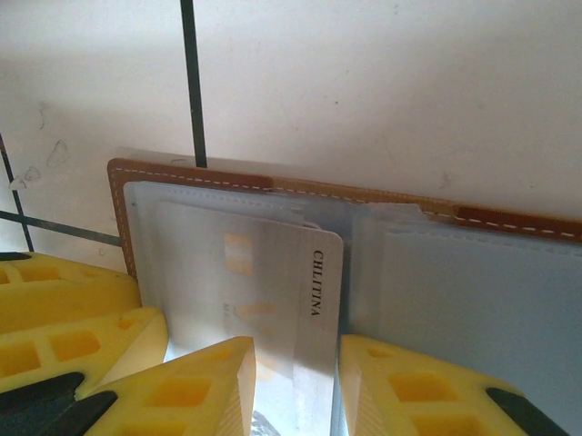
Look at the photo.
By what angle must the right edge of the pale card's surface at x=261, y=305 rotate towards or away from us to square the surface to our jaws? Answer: Turn it away from us by 25 deg.
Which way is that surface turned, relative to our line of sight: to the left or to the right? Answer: Left.
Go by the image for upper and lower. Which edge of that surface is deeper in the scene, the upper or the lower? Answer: Lower.
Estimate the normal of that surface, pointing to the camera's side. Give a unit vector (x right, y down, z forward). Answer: [-0.43, 0.30, -0.85]
